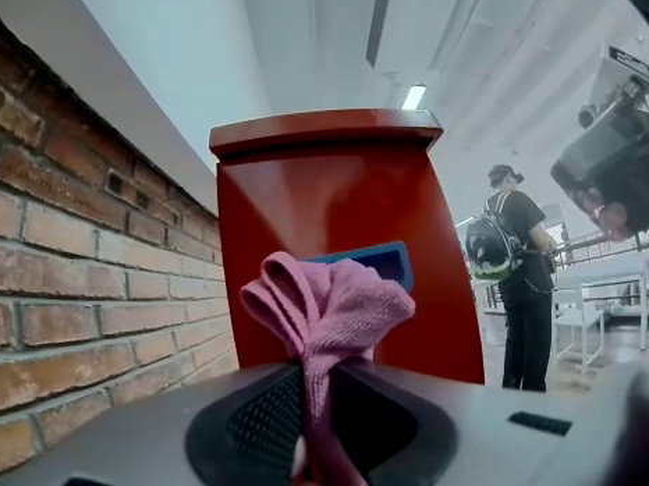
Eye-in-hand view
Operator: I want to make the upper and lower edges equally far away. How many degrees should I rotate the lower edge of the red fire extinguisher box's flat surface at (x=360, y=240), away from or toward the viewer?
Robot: Turn it 15° away from the viewer.
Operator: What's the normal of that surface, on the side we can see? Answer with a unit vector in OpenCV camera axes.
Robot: x=0.04, y=-0.23, z=-0.97
